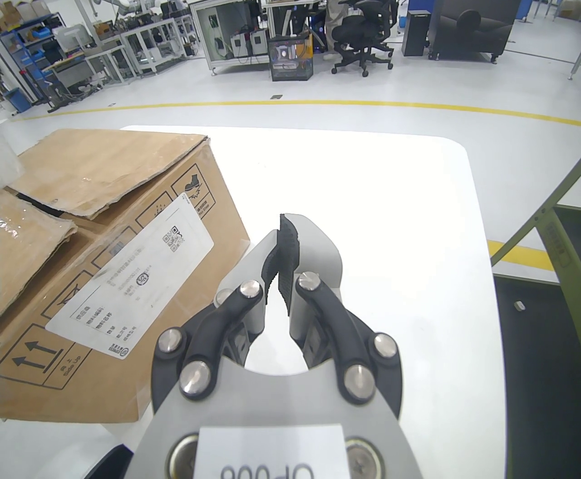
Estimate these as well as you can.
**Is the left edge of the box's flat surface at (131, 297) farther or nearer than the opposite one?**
nearer

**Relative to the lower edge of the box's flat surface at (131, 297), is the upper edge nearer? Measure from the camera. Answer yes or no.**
yes

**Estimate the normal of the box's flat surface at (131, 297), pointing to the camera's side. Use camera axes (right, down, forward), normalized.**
x=0.91, y=0.25, z=-0.34

